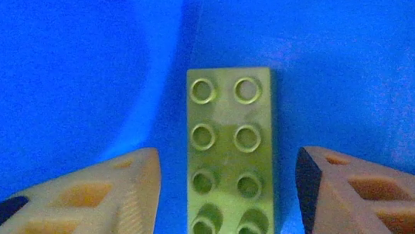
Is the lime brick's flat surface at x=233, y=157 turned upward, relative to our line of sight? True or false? False.
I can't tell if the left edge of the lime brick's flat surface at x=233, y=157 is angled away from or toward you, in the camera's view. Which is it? Away.
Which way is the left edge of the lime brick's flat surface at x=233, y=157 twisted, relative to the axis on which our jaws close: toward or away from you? Away.
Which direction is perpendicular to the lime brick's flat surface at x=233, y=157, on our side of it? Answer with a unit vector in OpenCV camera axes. (-0.32, 0.09, -0.94)
